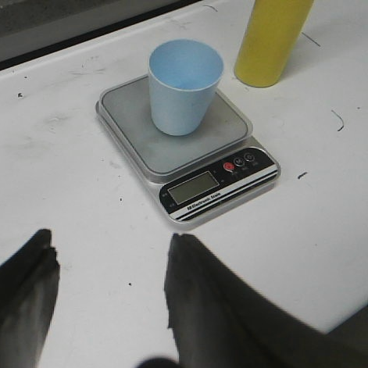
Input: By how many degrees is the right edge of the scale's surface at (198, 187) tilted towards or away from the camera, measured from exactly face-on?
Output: 16° away
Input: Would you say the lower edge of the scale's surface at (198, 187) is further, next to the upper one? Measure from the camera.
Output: nope
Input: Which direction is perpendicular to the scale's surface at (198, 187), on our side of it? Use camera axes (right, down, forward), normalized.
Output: x=0.21, y=-0.46, z=-0.87
